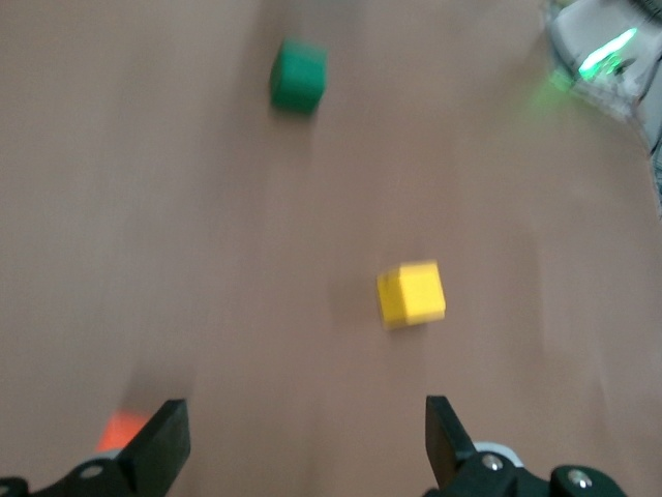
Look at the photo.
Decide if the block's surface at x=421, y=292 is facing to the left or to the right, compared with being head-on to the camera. To the right
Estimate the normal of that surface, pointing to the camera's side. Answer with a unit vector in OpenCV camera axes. x=0.37, y=-0.26, z=-0.89
